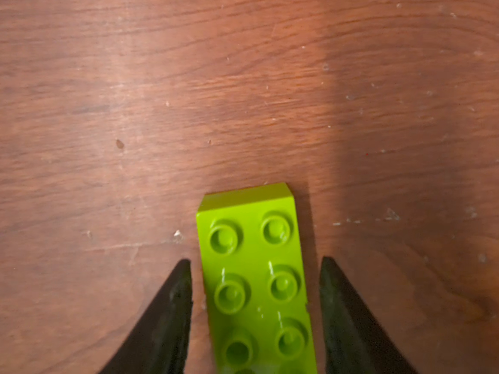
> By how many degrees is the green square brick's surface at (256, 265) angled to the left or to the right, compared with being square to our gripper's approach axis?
right by 3 degrees
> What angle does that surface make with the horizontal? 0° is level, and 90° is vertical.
5 degrees
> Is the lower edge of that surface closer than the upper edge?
no
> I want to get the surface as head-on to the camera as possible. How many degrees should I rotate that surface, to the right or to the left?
turn it left by 3 degrees
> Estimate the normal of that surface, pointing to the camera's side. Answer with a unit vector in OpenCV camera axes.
(0.02, 0.16, -0.99)
